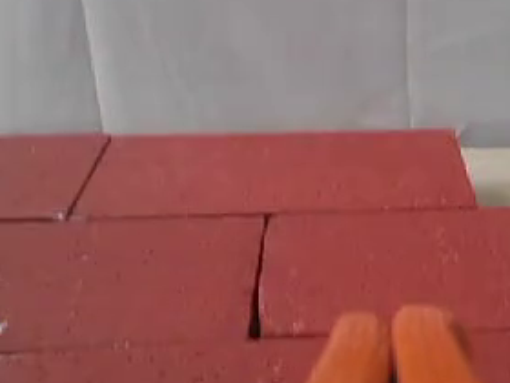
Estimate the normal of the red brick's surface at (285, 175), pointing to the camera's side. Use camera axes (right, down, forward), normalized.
x=-0.06, y=-0.89, z=-0.46
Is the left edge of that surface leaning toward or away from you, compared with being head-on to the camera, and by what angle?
5° away from me
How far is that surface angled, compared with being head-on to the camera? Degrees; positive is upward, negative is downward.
63
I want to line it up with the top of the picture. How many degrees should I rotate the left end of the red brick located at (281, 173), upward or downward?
turn it 2° upward
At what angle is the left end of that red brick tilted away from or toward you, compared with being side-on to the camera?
1° away from me
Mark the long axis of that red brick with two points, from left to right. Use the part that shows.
(76, 181) and (473, 165)
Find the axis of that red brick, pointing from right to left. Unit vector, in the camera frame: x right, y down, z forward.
x=-1.00, y=0.04, z=0.05
